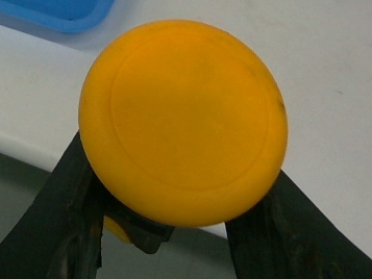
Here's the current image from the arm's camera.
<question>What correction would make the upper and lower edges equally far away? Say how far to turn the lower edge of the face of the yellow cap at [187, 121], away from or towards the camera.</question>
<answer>turn it 17 degrees away from the camera</answer>
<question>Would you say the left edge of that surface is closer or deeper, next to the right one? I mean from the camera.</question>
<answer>closer</answer>
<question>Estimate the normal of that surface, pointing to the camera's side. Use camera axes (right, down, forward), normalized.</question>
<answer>(0.19, -0.24, -0.95)</answer>
